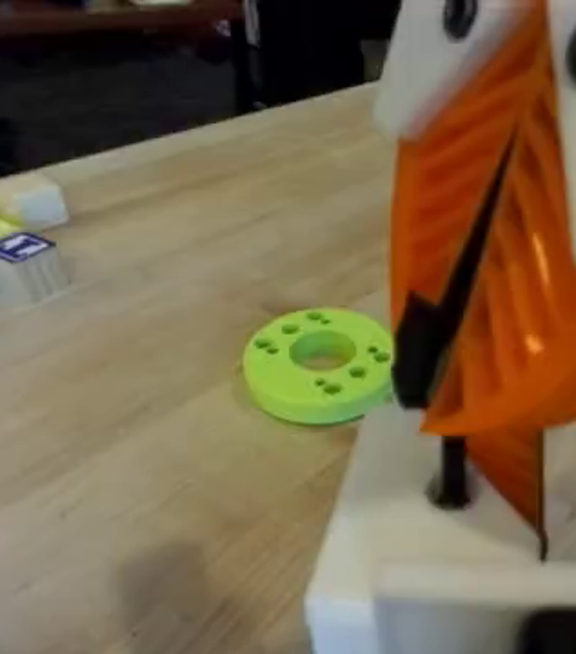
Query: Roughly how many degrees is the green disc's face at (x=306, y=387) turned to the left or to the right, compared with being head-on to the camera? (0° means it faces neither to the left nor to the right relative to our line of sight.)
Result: 6° left
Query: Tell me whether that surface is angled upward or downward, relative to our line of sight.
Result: Up
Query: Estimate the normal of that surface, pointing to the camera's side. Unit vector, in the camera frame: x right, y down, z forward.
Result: (-0.08, -0.79, -0.61)
